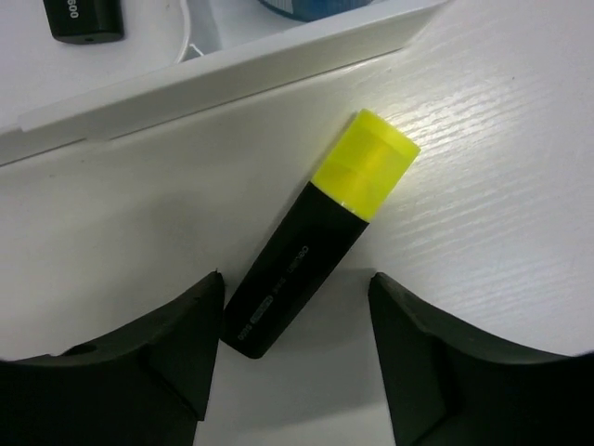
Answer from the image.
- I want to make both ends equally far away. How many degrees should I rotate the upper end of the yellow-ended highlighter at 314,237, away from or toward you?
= Turn it 13 degrees away from me
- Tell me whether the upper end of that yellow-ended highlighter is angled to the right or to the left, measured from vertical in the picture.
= To the right
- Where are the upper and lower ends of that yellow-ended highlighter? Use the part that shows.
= 393,127 and 234,349
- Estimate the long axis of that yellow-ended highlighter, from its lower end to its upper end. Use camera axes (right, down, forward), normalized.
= x=0.56, y=-0.81, z=-0.19
